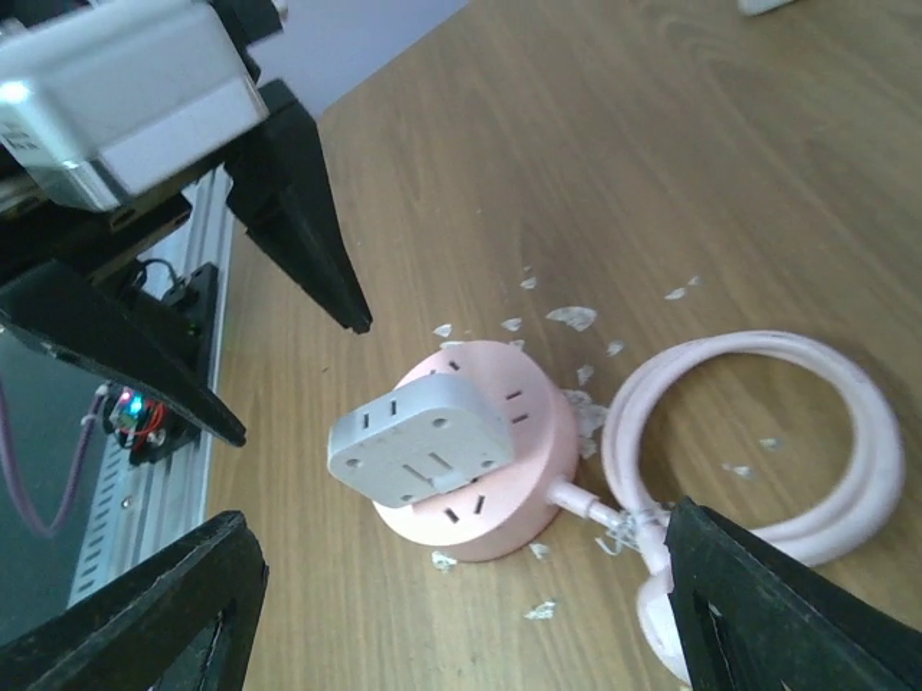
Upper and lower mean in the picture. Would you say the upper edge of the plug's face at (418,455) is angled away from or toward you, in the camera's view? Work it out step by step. Normal (right, down, forward): x=0.14, y=0.71, z=-0.69
Result: toward me
